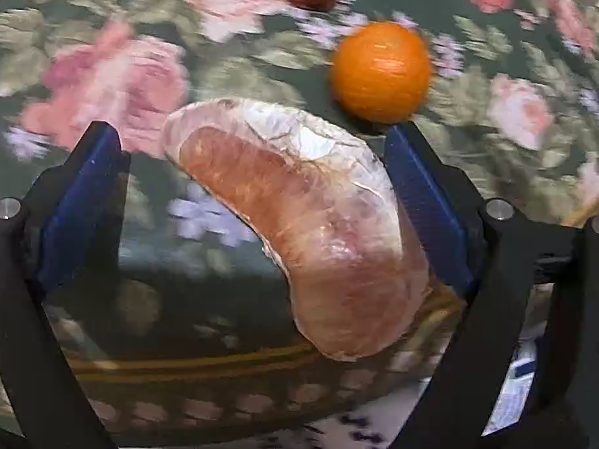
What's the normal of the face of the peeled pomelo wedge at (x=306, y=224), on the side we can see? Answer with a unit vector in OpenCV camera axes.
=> [-0.27, 0.16, -0.95]
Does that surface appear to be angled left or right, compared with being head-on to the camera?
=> Left.
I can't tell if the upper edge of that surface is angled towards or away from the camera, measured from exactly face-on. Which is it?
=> Towards the camera.
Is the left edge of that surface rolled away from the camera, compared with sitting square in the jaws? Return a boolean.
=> True
